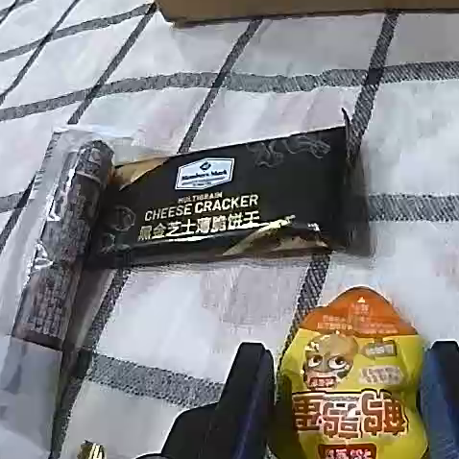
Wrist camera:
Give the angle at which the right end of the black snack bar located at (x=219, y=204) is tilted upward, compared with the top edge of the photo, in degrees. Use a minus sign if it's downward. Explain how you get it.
Ends: right (x=356, y=181); left (x=82, y=228)
Result: 10
